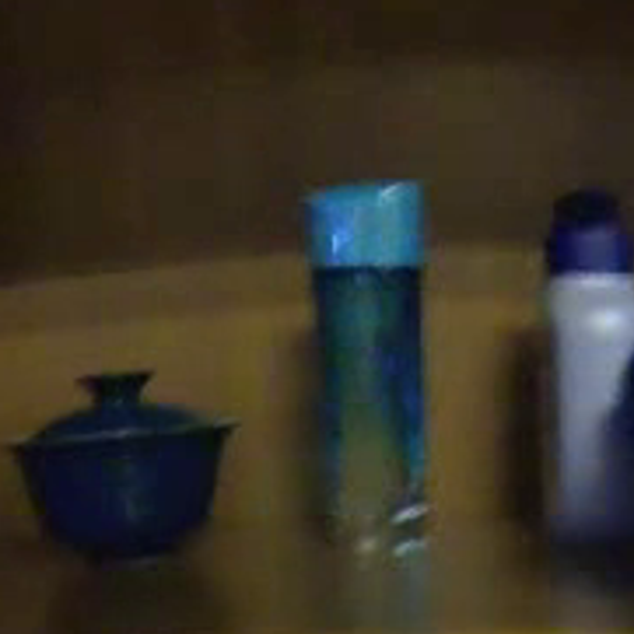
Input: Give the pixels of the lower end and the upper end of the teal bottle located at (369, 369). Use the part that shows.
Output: (369, 558) and (367, 183)
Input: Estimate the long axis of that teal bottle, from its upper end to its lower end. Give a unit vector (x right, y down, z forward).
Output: x=0.01, y=1.00, z=0.05
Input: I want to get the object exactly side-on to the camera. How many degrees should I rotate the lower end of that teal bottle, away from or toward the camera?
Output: Turn it toward the camera by 6 degrees
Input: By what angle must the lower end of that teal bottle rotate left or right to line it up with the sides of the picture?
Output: 0 degrees
